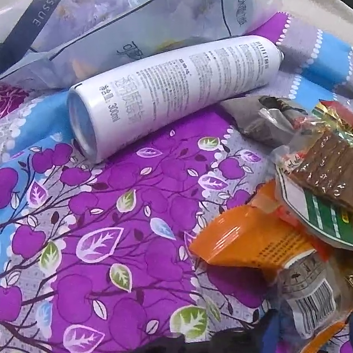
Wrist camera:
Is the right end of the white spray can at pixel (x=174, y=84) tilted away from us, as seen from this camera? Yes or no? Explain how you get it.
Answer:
Ends: right (x=281, y=52); left (x=74, y=133)
Axis, left to right (right, down, forward): x=0.74, y=-0.48, z=0.47
Result: yes
